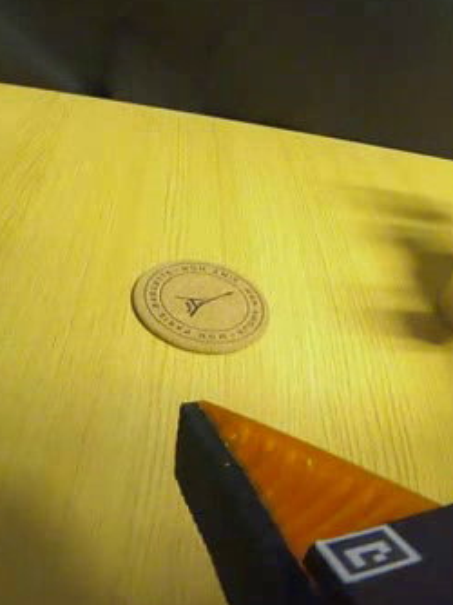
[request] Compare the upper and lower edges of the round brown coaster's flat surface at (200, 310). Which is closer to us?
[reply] The lower edge.
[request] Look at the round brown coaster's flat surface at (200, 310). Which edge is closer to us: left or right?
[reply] The left edge.
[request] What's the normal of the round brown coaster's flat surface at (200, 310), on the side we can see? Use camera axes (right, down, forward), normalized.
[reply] x=0.27, y=-0.69, z=-0.67
